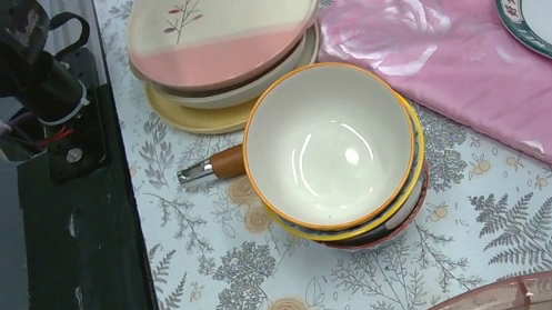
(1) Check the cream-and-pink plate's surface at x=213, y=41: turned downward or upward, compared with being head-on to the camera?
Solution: upward
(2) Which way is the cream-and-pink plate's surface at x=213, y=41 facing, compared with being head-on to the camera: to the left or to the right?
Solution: to the left
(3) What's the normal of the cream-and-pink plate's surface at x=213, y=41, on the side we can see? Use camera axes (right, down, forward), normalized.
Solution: [-0.33, -0.58, -0.74]
